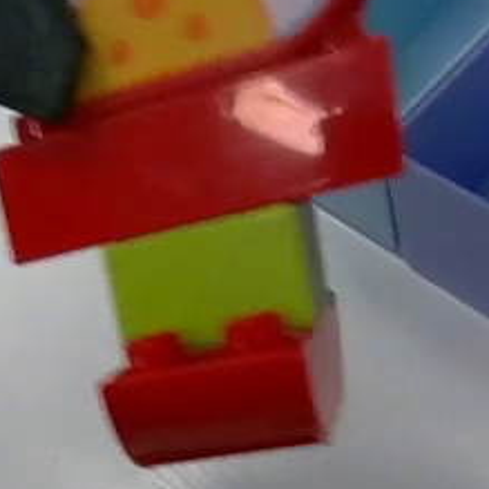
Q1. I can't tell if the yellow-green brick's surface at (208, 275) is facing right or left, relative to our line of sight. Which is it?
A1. left

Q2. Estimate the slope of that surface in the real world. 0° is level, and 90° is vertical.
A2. 31 degrees

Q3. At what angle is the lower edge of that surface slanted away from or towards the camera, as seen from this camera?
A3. towards by 1 degree

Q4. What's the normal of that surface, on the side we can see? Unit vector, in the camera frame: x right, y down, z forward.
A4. x=-0.17, y=-0.05, z=-0.98

